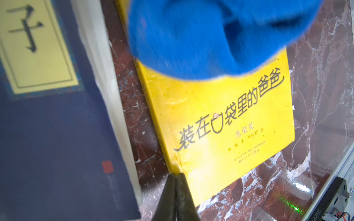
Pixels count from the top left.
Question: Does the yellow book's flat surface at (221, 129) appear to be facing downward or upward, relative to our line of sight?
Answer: down

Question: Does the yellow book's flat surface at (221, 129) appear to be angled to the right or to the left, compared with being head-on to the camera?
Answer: right

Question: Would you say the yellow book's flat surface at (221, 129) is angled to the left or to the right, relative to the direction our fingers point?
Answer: right

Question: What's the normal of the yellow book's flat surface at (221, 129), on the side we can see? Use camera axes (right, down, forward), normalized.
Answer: [0.36, 0.12, -0.93]

